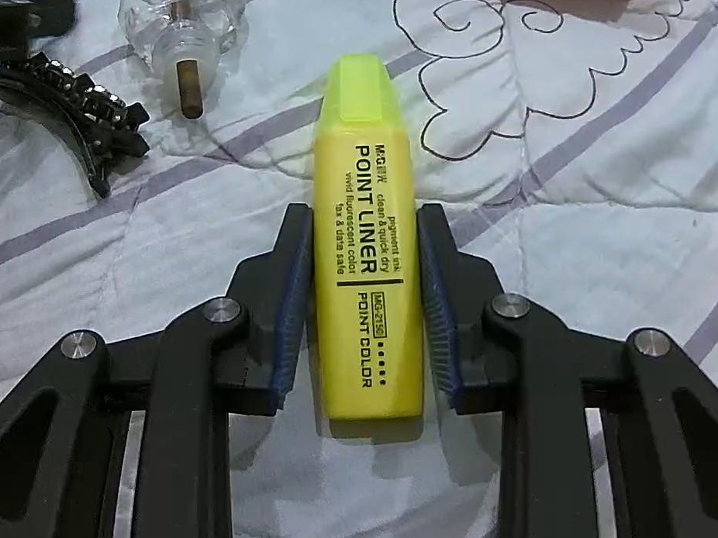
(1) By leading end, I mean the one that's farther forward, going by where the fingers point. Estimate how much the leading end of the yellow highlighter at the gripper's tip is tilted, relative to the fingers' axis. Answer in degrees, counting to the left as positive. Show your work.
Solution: Ends: upper (357, 54); lower (374, 428)
Axis, lower to upper (right, down, forward): (-0.04, -0.95, 0.32)
Fingers: (0.00, -0.57, 0.82)
Result: 3
